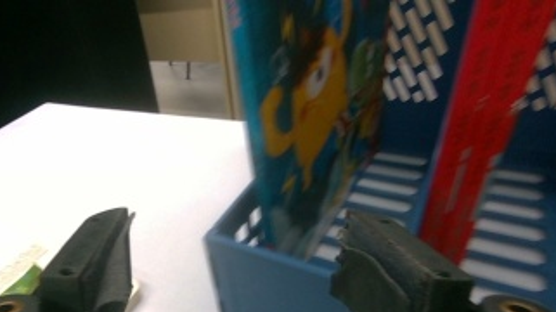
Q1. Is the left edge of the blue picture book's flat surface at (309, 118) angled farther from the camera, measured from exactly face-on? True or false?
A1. false

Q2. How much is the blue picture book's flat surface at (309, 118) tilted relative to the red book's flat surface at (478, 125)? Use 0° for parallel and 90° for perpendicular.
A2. 88 degrees

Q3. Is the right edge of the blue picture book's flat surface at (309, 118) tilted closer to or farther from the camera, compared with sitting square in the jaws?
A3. farther

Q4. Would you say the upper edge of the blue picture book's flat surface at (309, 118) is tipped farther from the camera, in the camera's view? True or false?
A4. false

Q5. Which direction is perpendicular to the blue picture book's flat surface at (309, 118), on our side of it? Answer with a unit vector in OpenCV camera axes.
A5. (0.89, 0.15, -0.43)

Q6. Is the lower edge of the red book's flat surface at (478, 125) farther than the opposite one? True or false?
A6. true

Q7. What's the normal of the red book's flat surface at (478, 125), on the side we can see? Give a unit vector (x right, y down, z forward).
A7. (-0.48, 0.48, -0.74)

